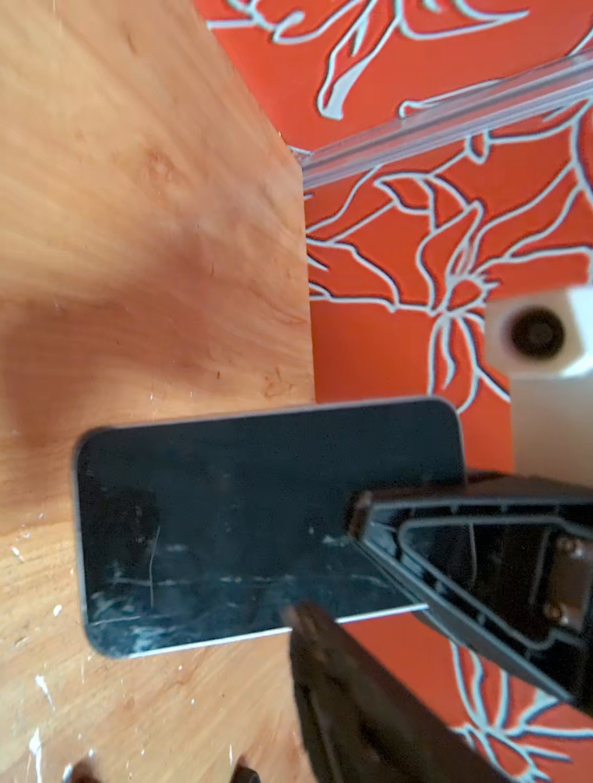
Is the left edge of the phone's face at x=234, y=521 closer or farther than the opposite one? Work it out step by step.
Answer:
Normal (right, down, forward): x=0.56, y=-0.01, z=-0.83
Result: closer
